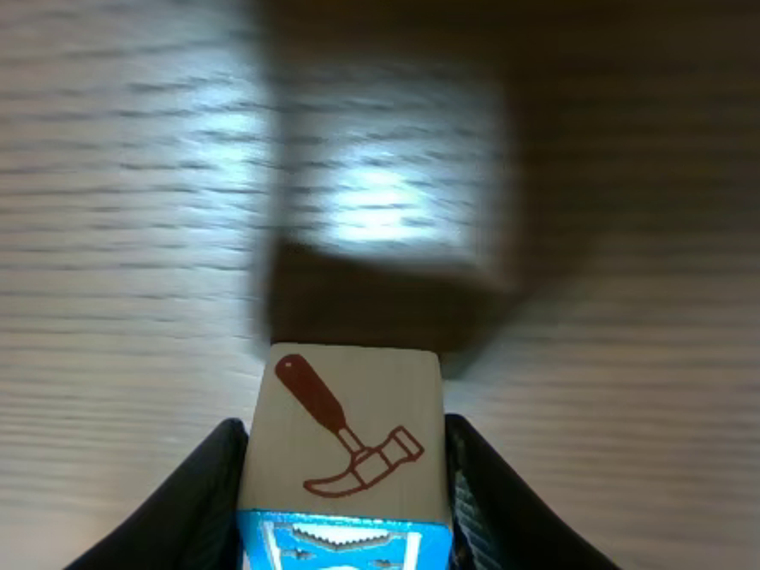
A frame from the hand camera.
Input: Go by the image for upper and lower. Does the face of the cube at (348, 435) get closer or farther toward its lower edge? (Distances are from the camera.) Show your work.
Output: Normal (right, down, forward): x=0.06, y=-0.69, z=-0.72
Result: Closer.
